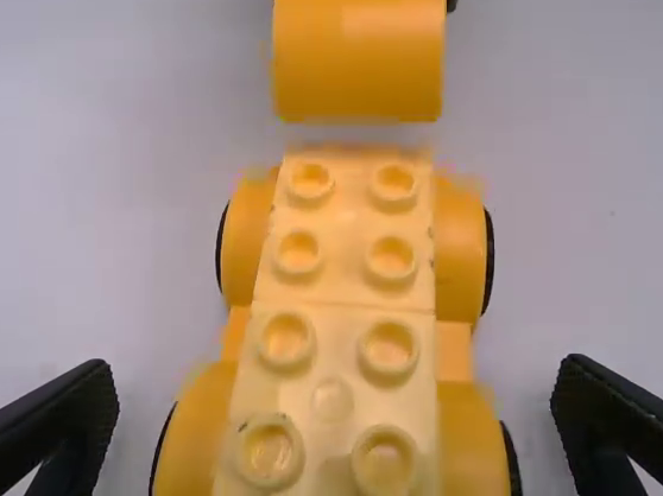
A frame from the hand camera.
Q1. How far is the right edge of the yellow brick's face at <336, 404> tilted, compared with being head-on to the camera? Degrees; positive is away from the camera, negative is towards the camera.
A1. -3

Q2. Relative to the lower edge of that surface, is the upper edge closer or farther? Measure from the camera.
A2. Farther

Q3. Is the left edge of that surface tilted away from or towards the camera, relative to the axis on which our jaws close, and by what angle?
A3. Away by 3 degrees

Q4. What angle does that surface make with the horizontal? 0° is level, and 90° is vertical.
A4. 1 degree

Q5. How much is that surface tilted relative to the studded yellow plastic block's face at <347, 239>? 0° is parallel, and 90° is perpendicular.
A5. 1 degree

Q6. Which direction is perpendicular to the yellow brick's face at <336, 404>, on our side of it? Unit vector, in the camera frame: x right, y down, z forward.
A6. (-0.07, -0.50, -0.86)

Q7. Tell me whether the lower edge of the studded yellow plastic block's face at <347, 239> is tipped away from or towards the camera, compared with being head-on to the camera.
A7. Towards

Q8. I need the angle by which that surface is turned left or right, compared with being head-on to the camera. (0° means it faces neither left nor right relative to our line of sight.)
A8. Left by 3 degrees

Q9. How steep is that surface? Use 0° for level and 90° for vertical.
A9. 2 degrees

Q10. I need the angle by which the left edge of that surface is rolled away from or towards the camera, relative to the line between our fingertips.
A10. Away by 3 degrees

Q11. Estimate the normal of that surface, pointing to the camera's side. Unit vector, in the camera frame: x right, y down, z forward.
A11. (-0.07, -0.48, -0.87)

